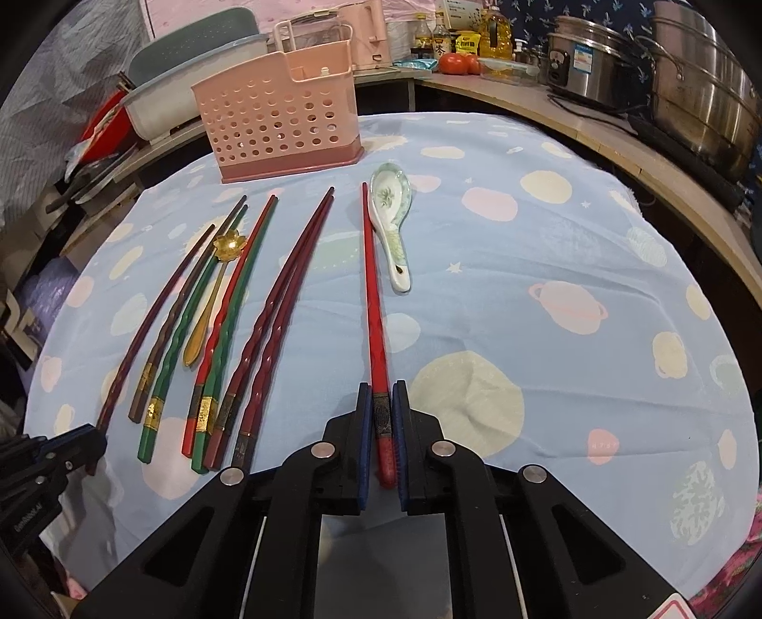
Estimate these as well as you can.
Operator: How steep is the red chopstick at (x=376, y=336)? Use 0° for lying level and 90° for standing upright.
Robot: 2°
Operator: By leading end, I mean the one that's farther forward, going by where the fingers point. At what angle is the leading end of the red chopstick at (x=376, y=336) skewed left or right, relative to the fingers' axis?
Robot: 6° left
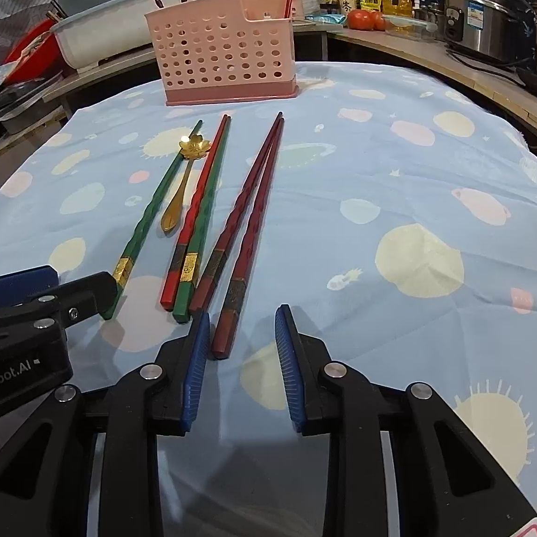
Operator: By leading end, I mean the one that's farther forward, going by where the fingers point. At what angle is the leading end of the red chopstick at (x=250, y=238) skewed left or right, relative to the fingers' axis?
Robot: 14° right
